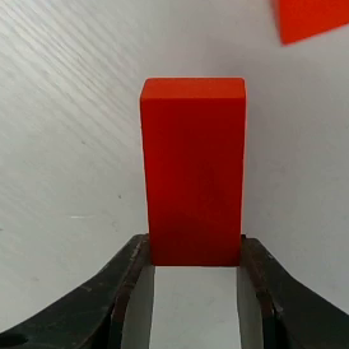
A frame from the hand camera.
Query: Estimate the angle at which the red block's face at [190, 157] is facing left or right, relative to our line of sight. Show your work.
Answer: Normal (right, down, forward): x=-0.08, y=0.49, z=-0.87
Result: 3° left.
